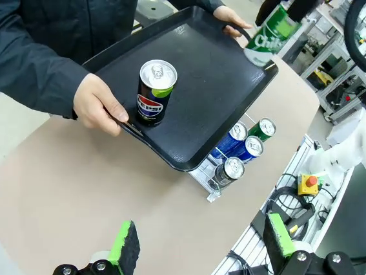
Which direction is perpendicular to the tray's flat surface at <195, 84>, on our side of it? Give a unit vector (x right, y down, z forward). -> x=0.22, y=-0.37, z=-0.90
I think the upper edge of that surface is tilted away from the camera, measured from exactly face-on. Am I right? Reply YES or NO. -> YES
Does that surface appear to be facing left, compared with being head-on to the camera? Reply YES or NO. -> NO
